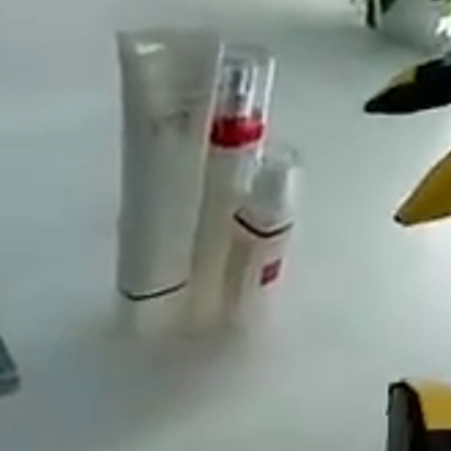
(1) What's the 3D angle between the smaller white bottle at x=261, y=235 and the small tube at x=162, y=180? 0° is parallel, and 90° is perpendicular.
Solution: 7 degrees
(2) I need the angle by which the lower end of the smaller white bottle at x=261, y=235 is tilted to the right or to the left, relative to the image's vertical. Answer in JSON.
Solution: {"direction": "left", "degrees": 15}
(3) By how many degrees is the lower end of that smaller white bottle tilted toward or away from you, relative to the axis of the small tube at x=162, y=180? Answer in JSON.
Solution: {"direction": "toward", "degrees": 6}
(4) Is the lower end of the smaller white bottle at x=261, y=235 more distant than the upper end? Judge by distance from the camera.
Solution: yes
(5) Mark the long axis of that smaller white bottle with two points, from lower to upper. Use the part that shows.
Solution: x=236, y=325 and x=283, y=145
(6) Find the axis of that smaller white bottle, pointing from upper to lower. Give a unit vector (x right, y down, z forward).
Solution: x=-0.19, y=0.87, z=0.46
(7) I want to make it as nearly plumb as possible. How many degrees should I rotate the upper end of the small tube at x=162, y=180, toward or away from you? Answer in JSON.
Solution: {"turn": "toward", "degrees": 1}
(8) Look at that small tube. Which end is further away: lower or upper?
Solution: lower
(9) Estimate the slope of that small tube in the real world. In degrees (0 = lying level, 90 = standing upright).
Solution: 88 degrees
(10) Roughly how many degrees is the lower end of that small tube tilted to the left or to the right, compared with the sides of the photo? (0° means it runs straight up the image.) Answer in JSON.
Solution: {"direction": "left", "degrees": 4}
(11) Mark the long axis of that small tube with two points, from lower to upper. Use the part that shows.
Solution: x=147, y=330 and x=170, y=30
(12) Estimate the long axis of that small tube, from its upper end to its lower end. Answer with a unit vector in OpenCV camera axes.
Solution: x=-0.12, y=0.83, z=0.55
